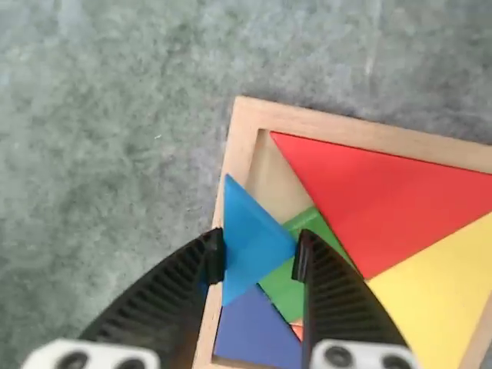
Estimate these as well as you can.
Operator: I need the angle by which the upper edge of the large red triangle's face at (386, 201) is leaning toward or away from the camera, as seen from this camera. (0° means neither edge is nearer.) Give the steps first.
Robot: Normal (right, down, forward): [-0.06, 0.23, -0.97]
Result: Toward the camera by 17°.
